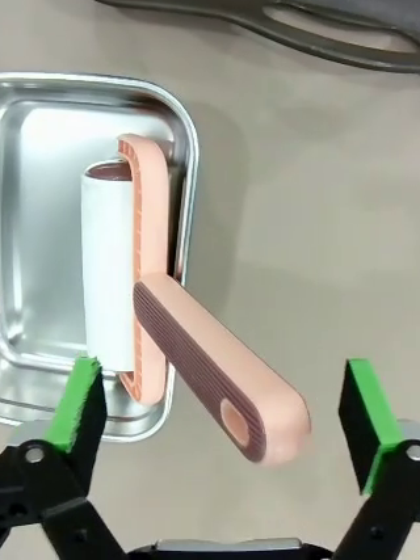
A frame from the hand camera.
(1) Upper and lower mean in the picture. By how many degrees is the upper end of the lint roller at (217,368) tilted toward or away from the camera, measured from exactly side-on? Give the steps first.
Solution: Ends: upper (137,280); lower (298,453)
Axis, lower to upper (right, down, forward): (-0.45, -0.36, 0.82)
Result: Away by 51 degrees.
